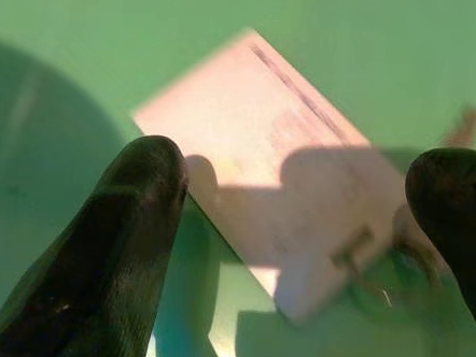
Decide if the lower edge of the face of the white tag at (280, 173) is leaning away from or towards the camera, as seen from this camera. Towards the camera
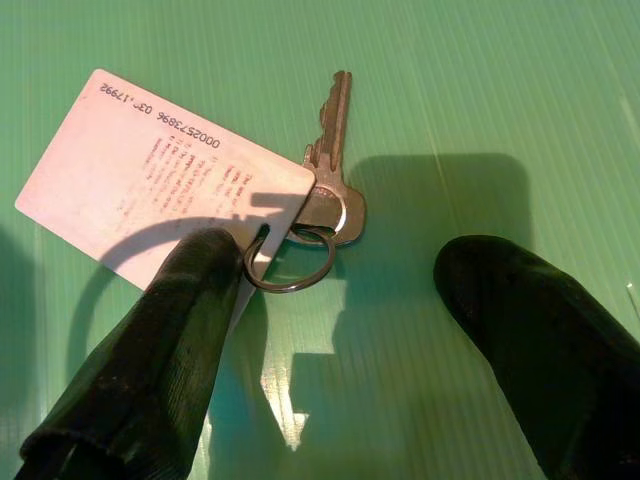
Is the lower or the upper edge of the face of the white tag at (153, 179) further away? The upper edge
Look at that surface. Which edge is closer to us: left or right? The right edge
